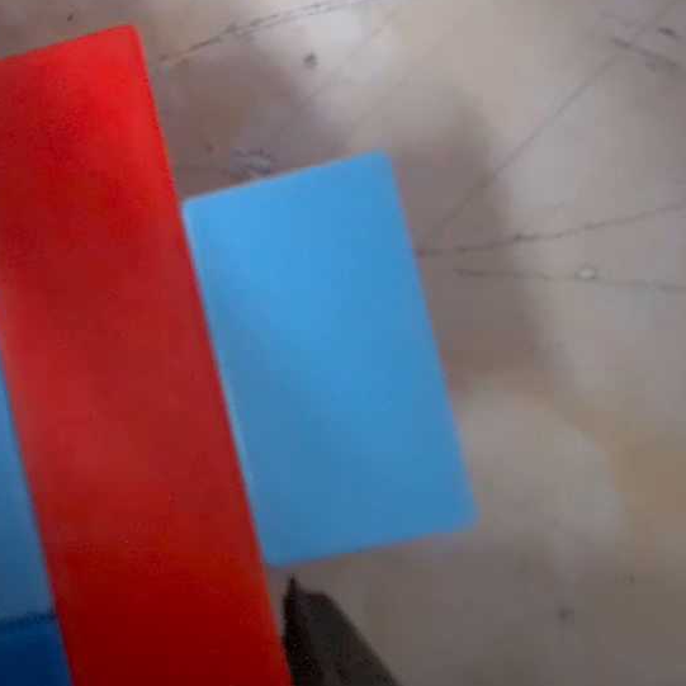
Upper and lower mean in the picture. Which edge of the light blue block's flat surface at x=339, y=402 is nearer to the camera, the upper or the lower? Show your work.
Normal (right, down, forward): x=0.26, y=0.10, z=-0.96
Result: The upper edge

